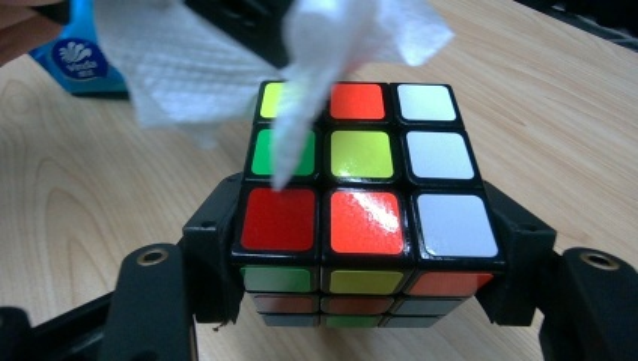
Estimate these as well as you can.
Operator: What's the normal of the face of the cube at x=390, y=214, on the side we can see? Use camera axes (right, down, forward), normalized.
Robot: [0.03, -0.47, -0.88]
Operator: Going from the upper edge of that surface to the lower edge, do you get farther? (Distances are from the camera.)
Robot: no
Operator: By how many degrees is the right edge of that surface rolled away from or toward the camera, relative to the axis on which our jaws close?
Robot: away by 1 degree
